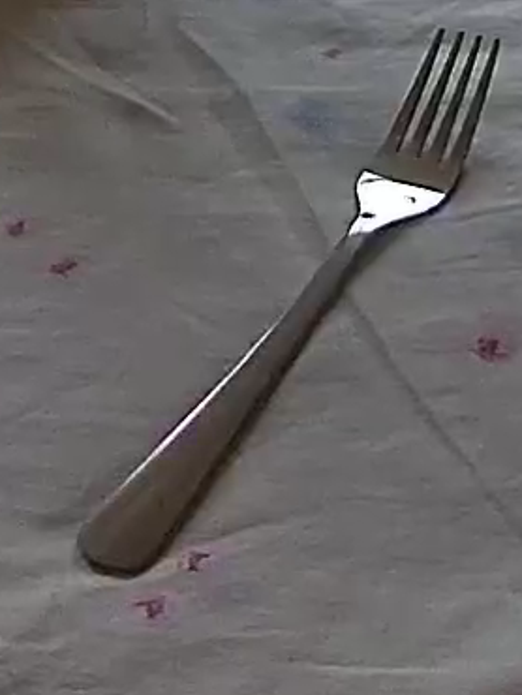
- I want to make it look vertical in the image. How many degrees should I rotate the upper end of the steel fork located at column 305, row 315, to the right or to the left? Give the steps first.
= Ends: upper column 494, row 38; lower column 92, row 569
Result: turn it 37° to the left
